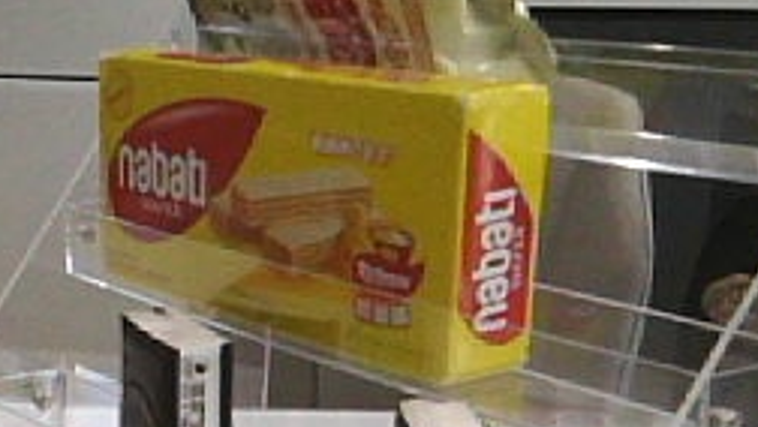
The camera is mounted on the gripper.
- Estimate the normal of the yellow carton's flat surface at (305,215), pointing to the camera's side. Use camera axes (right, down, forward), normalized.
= (-0.71, 0.12, -0.69)
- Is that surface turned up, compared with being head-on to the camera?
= nope
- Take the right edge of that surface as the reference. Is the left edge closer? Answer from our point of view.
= nope
